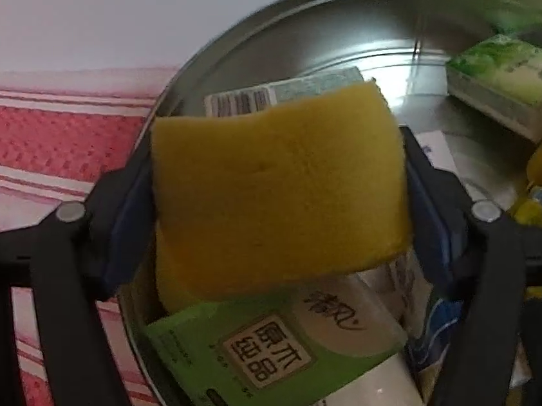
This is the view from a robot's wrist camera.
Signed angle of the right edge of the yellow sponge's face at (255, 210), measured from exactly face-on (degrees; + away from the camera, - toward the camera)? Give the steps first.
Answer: Normal (right, down, forward): (-0.16, 0.05, -0.98)
Result: -12
